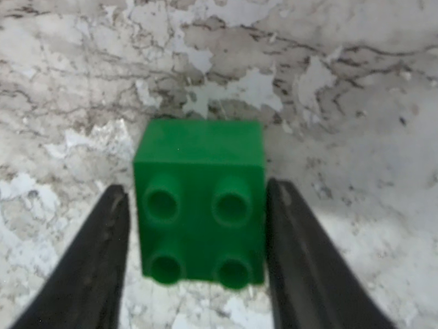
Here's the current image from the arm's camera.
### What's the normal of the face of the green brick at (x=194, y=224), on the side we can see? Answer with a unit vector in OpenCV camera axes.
x=-0.03, y=0.49, z=-0.87

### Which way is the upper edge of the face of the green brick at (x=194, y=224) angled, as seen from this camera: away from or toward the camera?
toward the camera

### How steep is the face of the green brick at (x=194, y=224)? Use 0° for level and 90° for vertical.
5 degrees

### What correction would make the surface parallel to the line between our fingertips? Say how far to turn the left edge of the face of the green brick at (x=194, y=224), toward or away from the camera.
turn it toward the camera by 6 degrees

